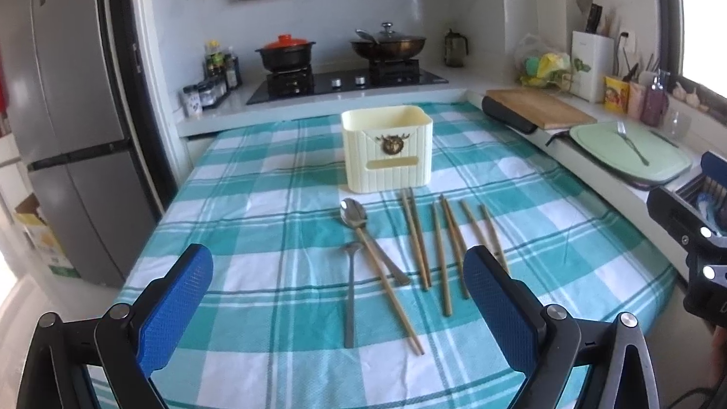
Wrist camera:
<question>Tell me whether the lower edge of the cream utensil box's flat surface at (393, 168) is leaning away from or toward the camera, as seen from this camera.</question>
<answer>Away.</answer>
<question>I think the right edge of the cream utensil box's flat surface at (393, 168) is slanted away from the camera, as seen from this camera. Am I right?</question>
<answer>Yes.</answer>
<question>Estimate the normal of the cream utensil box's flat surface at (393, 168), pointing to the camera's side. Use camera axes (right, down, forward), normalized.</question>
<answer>[0.11, 0.57, -0.81]</answer>
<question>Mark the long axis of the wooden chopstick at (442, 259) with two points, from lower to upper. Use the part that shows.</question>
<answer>(448, 316) and (432, 202)</answer>
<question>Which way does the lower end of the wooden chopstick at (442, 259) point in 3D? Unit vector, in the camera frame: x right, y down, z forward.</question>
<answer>[-0.09, 0.57, -0.82]</answer>
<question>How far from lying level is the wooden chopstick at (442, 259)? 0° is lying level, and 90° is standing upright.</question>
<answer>0°.</answer>
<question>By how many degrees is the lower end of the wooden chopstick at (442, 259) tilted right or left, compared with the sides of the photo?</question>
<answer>8° right.</answer>
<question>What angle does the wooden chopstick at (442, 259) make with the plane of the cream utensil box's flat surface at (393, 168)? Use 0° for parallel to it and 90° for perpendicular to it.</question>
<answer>78°.</answer>
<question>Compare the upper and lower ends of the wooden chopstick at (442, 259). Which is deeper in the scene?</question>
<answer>Upper.</answer>
